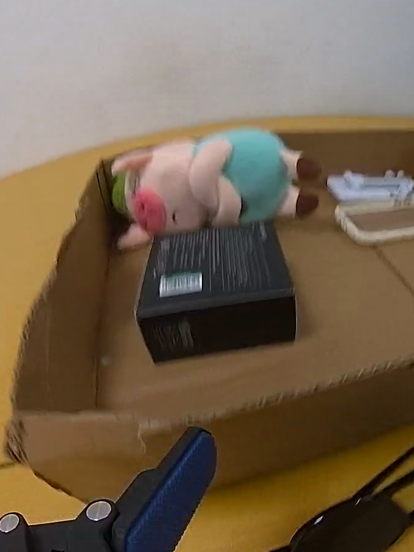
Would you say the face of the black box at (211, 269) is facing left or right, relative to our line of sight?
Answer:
left
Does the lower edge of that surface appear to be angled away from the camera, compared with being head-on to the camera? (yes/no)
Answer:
no
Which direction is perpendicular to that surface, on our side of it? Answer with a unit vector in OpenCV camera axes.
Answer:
[-0.13, -0.81, -0.57]
